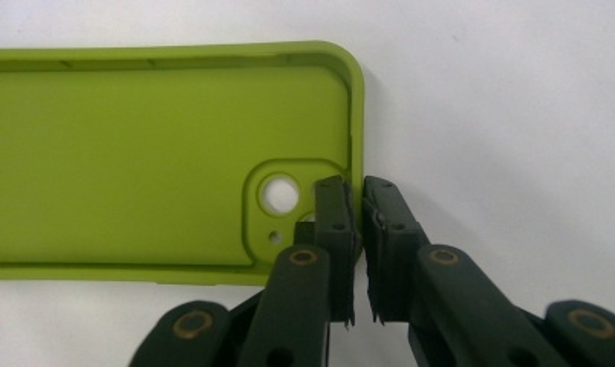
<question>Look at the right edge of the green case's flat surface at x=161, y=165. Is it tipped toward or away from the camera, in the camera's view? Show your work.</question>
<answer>Normal (right, down, forward): (-0.09, -0.02, -1.00)
Result: Toward the camera</answer>
